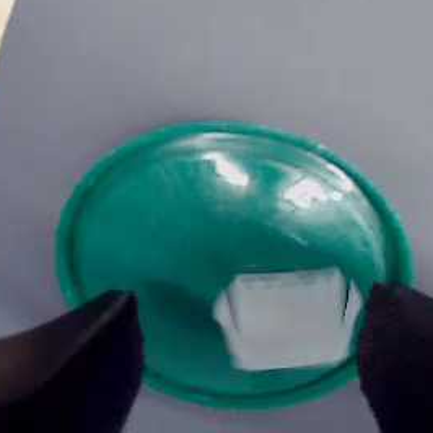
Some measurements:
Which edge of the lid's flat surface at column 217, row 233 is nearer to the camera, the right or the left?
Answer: the right edge
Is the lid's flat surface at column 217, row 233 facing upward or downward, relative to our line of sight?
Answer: downward
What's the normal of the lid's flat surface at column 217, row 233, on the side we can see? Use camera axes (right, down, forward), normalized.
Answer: (-0.19, 0.26, -0.95)
